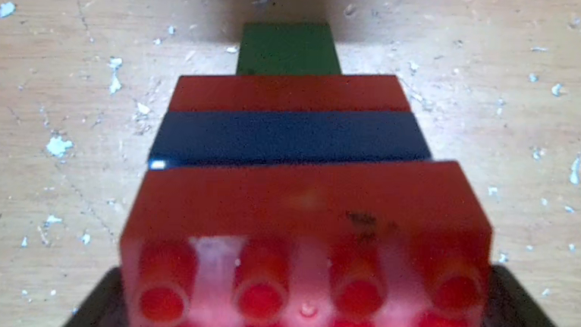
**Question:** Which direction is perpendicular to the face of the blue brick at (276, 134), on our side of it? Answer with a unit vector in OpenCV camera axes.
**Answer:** (-0.02, -0.81, -0.59)

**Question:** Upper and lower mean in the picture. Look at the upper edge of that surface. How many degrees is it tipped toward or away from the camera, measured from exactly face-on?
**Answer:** 57 degrees away from the camera

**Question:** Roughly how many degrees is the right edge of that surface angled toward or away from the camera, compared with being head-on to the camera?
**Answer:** 3 degrees toward the camera

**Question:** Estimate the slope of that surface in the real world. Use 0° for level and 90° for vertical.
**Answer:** 90 degrees

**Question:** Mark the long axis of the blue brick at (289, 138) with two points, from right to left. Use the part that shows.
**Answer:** (429, 135) and (148, 141)

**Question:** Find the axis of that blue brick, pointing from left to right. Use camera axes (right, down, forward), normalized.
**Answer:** (1.00, -0.02, 0.01)

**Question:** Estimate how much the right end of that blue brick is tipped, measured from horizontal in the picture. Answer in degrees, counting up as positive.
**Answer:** 1

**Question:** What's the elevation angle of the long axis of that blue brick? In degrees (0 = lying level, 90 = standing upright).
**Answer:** 2 degrees

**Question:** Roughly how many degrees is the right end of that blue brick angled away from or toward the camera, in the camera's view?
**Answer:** 1 degree away from the camera

